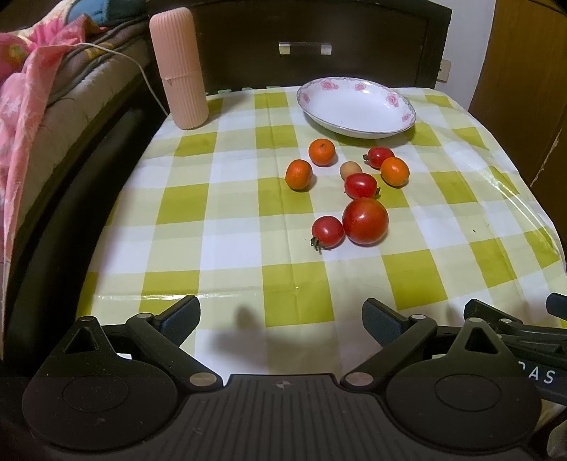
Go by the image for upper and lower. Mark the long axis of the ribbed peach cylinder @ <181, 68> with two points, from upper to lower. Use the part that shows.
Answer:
<171, 9> and <193, 128>
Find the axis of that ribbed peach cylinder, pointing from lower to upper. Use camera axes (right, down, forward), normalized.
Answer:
(0.00, -0.61, -0.79)
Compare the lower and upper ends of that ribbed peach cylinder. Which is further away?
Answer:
the lower end
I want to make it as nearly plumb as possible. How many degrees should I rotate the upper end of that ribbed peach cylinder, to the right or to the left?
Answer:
0 degrees
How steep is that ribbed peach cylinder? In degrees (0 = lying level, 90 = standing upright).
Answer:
89 degrees
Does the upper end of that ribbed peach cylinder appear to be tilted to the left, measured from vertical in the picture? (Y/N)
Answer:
Y
